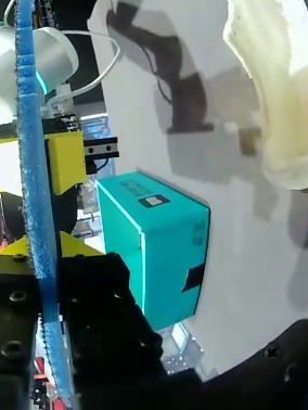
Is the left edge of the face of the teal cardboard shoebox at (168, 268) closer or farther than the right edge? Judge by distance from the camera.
Closer
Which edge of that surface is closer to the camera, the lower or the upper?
Upper
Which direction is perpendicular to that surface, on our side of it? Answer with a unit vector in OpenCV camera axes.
[0.45, 0.30, -0.84]
